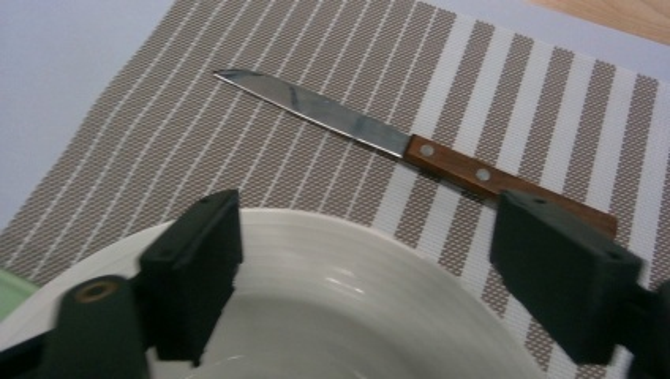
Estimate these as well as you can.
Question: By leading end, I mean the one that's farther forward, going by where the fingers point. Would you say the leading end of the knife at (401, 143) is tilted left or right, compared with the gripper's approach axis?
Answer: Left.

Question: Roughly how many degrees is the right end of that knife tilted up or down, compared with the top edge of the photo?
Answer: Down by 21°.

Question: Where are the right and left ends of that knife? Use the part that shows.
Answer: (618, 228) and (215, 70)

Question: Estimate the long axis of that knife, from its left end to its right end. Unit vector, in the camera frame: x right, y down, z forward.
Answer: [0.90, 0.39, -0.18]

